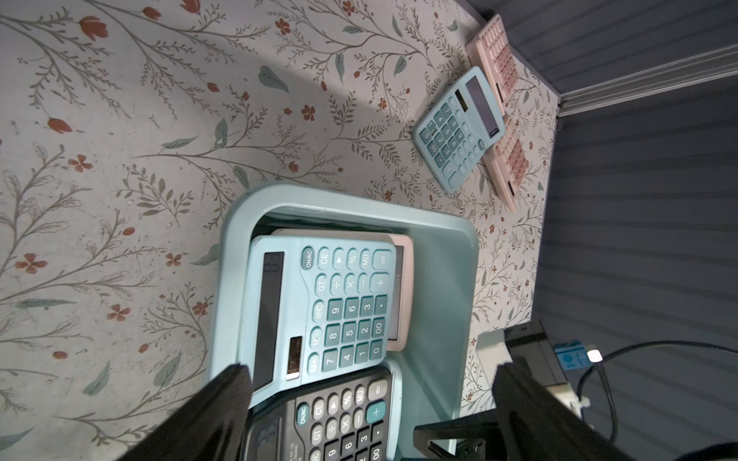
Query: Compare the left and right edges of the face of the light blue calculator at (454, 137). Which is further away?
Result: right
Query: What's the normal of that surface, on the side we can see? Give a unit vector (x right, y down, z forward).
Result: [0.46, 0.20, -0.87]
